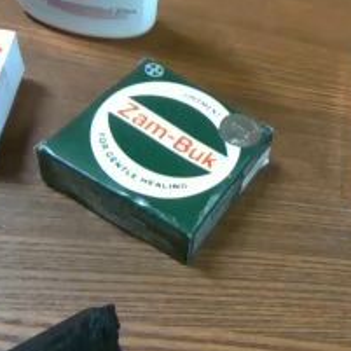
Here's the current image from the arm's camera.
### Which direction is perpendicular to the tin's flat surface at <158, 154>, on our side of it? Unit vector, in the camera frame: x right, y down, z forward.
x=0.08, y=-0.51, z=-0.85

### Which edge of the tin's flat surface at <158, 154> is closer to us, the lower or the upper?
The lower edge

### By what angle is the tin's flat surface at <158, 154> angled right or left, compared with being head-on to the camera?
4° right

